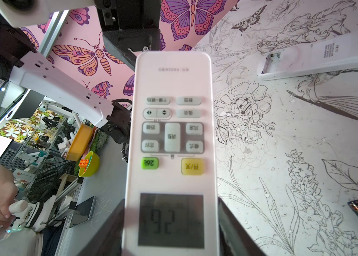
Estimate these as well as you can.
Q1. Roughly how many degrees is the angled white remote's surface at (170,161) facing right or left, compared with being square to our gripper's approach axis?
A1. left by 1 degree

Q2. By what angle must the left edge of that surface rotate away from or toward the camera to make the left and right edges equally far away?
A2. 0 degrees

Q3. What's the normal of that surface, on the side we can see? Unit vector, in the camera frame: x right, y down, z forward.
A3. [0.06, -0.25, -0.97]

